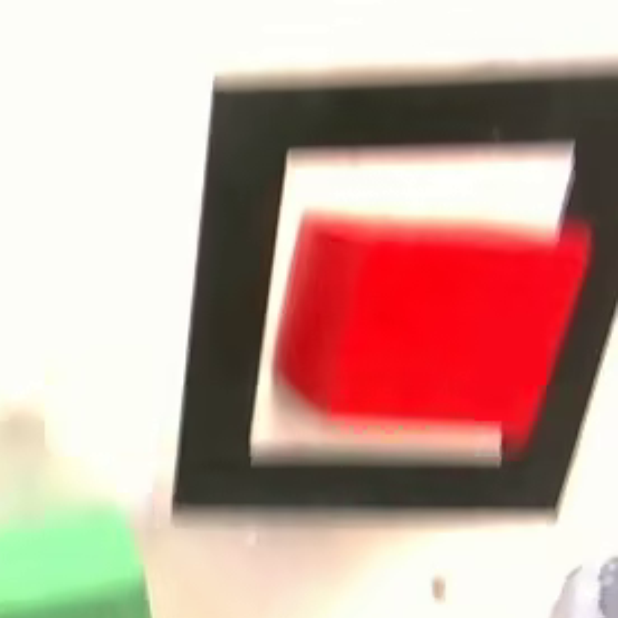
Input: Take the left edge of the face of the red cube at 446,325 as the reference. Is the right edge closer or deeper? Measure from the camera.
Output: Deeper.
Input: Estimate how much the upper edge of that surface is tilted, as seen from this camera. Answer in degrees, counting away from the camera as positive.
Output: -17
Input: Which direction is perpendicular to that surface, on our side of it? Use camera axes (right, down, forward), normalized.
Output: x=0.25, y=0.25, z=-0.94
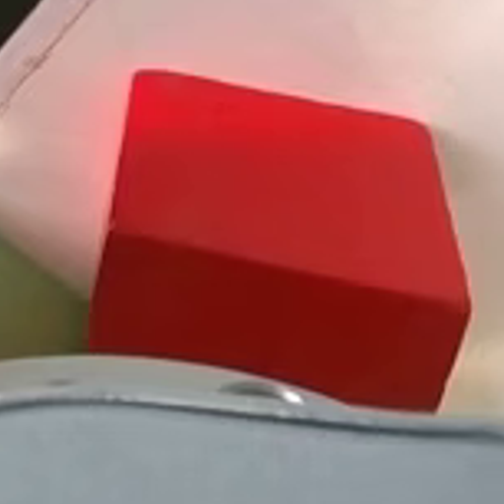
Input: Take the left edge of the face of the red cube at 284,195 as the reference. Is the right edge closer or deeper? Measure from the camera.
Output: Deeper.
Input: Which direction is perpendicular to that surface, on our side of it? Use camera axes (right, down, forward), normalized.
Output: x=0.23, y=-0.79, z=-0.57
